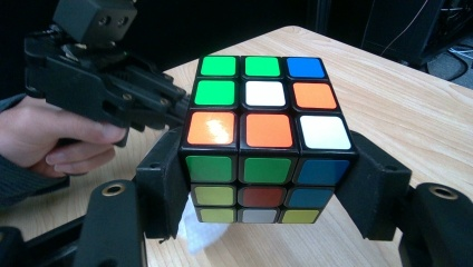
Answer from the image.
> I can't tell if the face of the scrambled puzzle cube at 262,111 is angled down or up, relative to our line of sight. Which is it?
up
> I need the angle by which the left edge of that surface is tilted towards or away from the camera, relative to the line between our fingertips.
away by 1 degree
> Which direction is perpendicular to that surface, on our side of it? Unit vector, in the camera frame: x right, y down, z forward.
x=-0.01, y=-0.64, z=-0.77
